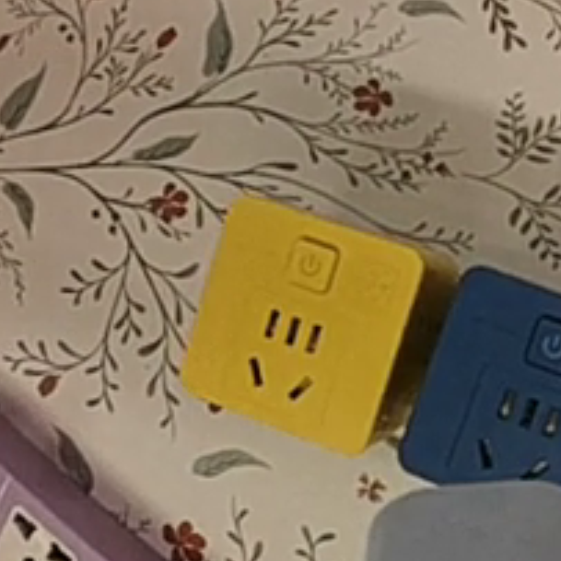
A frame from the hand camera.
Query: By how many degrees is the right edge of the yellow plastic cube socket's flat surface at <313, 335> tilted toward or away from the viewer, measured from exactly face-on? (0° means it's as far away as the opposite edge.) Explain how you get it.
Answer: Normal (right, down, forward): [-0.34, -0.01, -0.94]
Result: 18° toward
